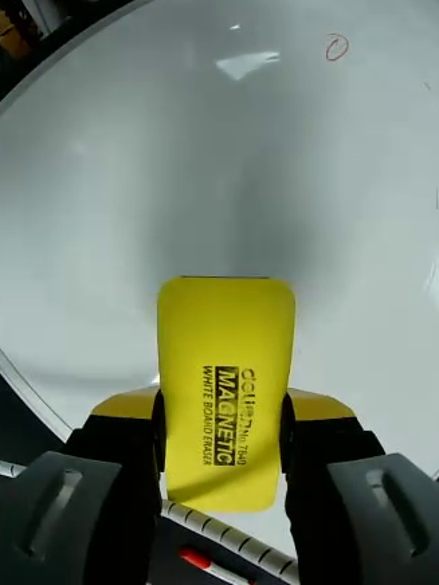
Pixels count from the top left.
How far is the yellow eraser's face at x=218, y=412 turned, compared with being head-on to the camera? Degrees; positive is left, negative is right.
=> 0
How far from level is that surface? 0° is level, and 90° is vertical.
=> 4°
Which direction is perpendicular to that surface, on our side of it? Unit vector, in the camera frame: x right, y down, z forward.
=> x=0.00, y=0.05, z=-1.00
